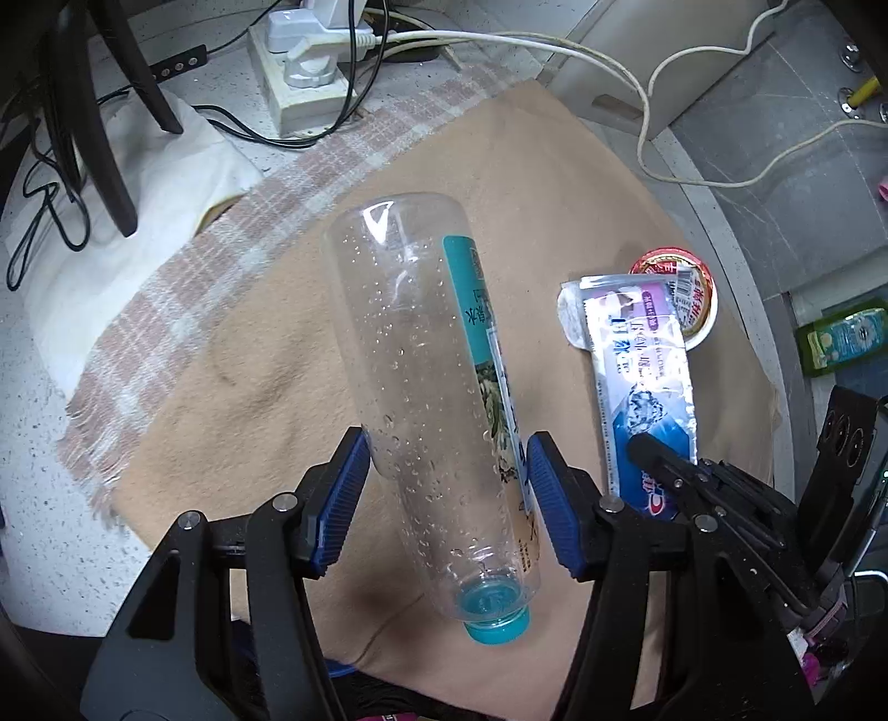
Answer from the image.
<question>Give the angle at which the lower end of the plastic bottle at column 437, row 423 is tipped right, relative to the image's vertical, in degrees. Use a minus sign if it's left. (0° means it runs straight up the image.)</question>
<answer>15</answer>
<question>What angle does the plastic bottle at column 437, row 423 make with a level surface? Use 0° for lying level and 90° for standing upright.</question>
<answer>11 deg</answer>
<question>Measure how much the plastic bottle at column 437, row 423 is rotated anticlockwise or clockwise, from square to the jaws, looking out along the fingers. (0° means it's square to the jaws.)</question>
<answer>Anticlockwise by 15 deg</answer>
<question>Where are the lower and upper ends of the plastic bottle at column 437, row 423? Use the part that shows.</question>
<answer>column 500, row 643 and column 382, row 198</answer>
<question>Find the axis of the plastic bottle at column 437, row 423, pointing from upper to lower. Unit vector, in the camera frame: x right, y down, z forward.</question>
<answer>(0.24, 0.97, 0.07)</answer>
